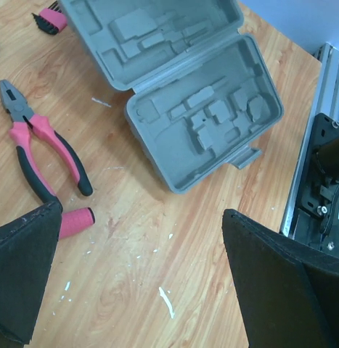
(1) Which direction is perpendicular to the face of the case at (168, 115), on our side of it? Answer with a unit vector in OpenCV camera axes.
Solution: x=0.45, y=0.03, z=-0.89
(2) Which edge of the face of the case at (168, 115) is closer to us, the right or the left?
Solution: Left
